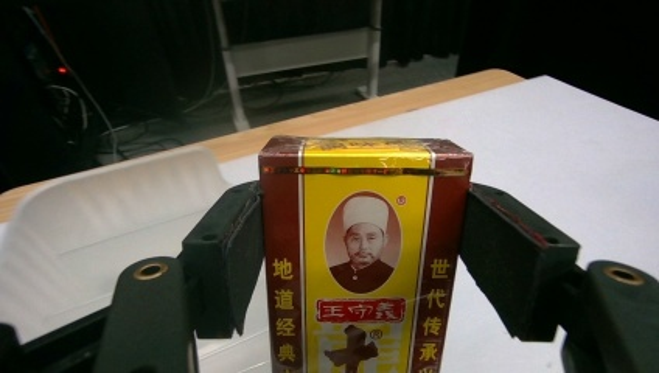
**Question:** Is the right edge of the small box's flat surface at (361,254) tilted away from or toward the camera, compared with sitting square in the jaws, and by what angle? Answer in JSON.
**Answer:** {"direction": "away", "degrees": 1}

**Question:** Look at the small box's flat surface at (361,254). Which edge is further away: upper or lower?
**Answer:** Lower.

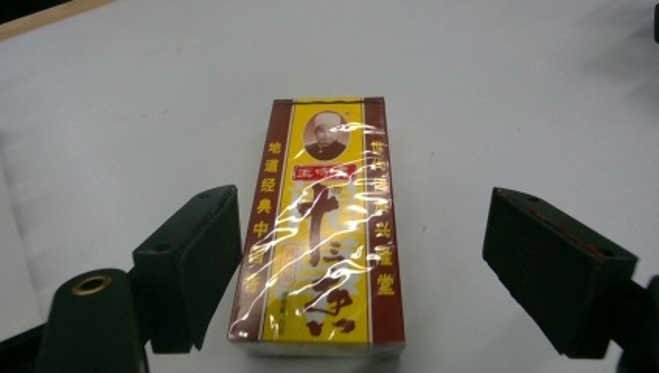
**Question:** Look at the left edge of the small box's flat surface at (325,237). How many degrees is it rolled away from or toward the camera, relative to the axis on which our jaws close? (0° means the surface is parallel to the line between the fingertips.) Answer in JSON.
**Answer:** {"direction": "away", "degrees": 3}

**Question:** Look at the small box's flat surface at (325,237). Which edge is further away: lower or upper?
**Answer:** Upper.

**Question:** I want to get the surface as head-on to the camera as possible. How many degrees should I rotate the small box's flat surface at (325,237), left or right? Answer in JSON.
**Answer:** {"turn": "right", "degrees": 4}

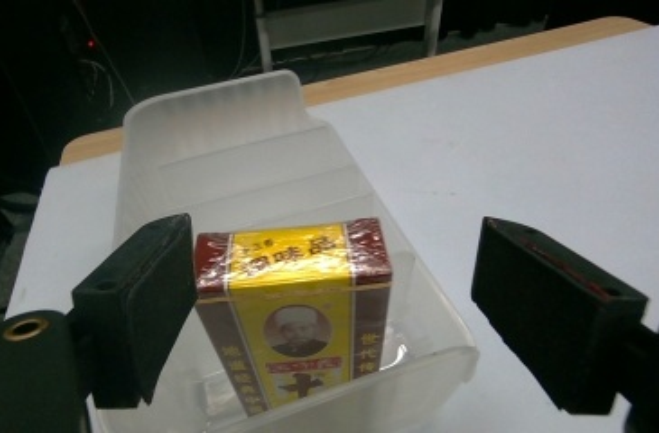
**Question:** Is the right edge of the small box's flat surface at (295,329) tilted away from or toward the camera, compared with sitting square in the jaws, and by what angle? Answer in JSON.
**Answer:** {"direction": "away", "degrees": 2}

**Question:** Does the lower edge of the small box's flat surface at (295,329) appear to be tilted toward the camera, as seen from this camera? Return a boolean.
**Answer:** False

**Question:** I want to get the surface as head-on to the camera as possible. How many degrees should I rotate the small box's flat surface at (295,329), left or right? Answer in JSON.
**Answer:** {"turn": "left", "degrees": 3}

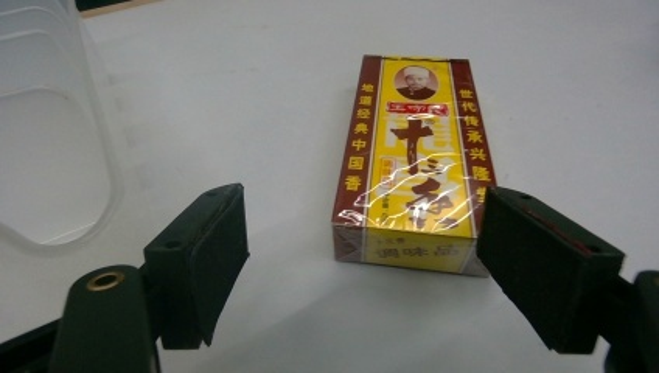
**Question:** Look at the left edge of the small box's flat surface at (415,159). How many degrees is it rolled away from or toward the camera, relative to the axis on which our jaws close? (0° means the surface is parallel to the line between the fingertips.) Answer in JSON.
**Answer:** {"direction": "away", "degrees": 2}

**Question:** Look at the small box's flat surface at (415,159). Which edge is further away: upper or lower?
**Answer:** Upper.

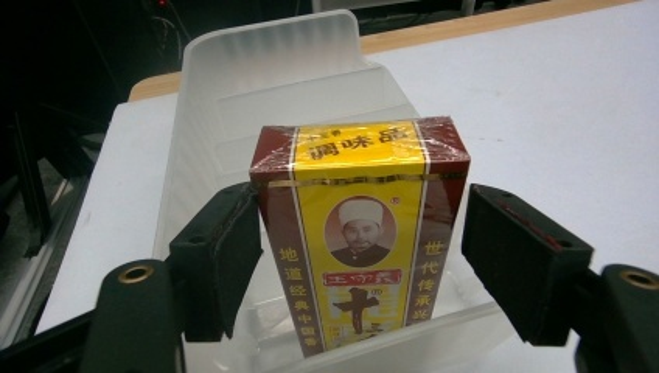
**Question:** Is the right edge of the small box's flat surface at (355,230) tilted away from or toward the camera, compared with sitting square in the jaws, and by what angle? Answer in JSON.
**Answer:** {"direction": "none", "degrees": 0}

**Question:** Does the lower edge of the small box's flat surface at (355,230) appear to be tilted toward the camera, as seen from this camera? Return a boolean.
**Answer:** False

